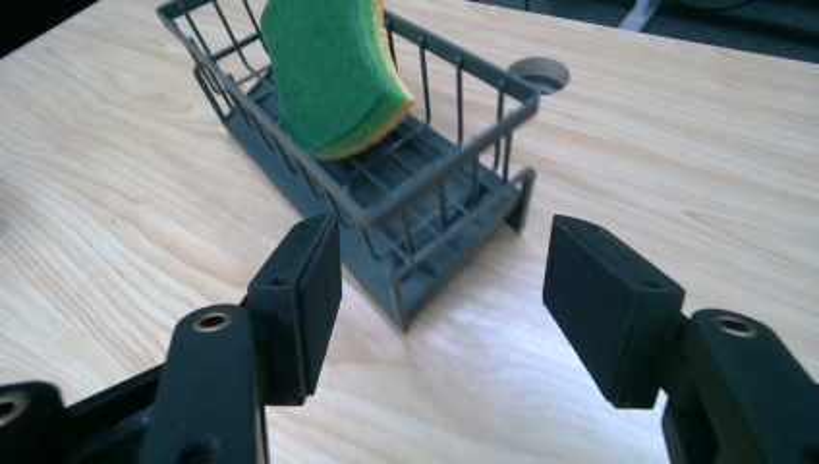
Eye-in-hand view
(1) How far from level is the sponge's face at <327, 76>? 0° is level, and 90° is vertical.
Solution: 49°
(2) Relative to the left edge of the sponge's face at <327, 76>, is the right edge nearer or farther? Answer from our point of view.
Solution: Nearer
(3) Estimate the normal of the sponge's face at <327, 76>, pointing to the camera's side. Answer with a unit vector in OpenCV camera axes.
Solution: (-0.61, 0.12, -0.78)
